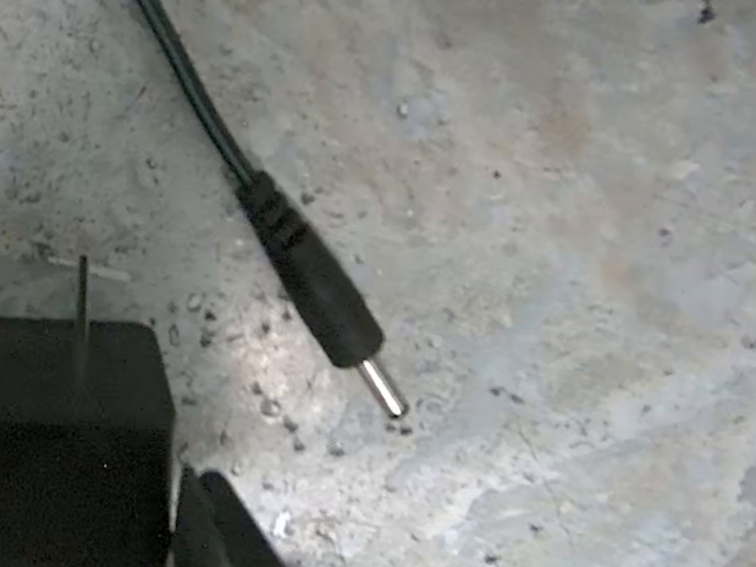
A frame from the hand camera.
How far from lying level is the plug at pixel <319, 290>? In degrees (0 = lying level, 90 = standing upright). 2°.
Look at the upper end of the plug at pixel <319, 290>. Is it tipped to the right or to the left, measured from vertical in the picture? Left.
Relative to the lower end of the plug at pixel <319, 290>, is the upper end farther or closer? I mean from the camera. Closer.
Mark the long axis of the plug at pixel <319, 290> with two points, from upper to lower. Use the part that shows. <247, 176> and <400, 417>
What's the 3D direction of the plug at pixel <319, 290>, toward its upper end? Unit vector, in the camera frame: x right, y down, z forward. [-0.44, -0.74, -0.51]
